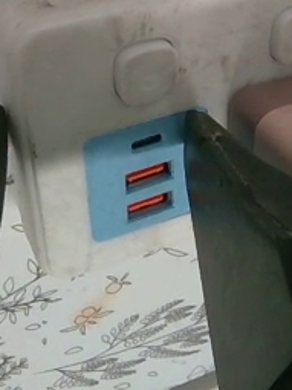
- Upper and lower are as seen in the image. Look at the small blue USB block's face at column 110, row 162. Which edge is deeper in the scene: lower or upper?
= The lower edge
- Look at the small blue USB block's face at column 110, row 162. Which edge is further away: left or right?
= The right edge
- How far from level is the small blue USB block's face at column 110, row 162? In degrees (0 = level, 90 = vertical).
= 1 deg
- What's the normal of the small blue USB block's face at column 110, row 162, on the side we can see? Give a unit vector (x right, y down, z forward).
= (0.39, 0.60, -0.70)
